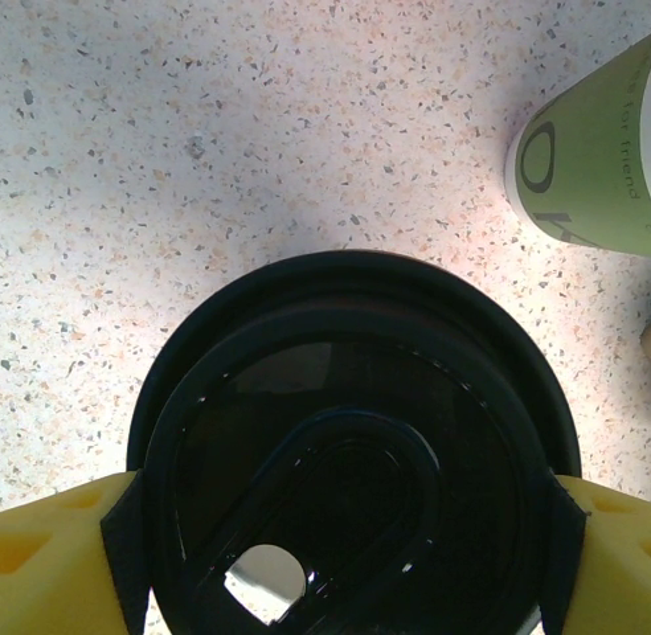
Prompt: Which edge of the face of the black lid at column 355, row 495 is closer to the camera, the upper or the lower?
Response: upper

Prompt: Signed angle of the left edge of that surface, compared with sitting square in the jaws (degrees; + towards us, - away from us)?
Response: -2

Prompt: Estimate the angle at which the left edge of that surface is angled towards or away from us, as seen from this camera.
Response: 1° away

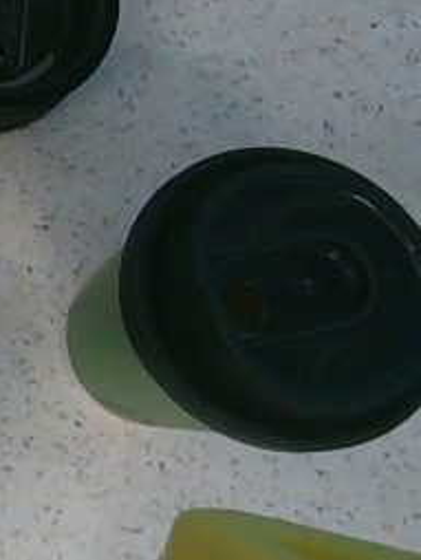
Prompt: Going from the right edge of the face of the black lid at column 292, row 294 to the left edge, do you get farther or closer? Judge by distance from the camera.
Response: closer

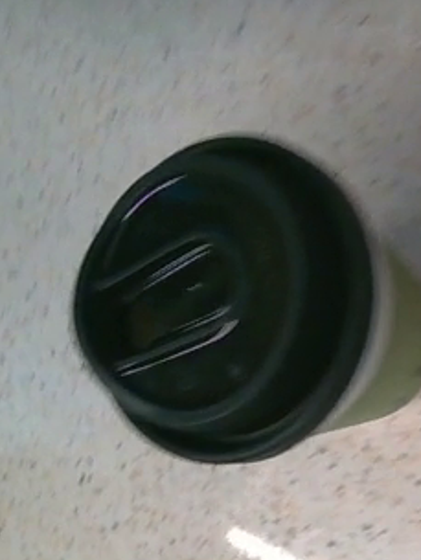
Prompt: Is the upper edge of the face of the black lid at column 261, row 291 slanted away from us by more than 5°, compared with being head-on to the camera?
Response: yes

